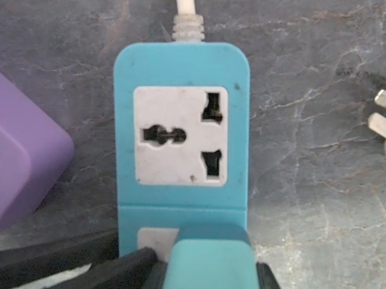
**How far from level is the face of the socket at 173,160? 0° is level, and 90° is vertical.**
1 degree.

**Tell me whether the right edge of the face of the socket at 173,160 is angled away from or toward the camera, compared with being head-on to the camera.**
Toward.

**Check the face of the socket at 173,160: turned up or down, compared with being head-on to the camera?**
Down.

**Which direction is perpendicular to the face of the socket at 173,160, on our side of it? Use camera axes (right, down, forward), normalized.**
(-0.11, 0.19, -0.98)

